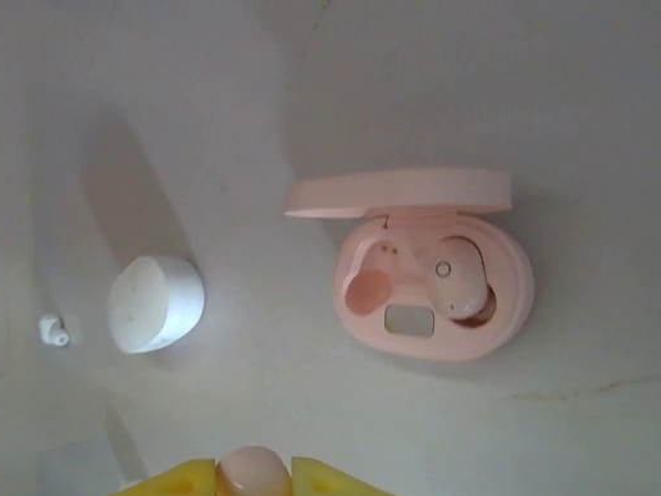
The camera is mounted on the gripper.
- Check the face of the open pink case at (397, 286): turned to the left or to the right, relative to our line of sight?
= left
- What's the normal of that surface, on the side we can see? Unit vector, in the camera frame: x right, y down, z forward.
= [-0.63, -0.02, -0.78]
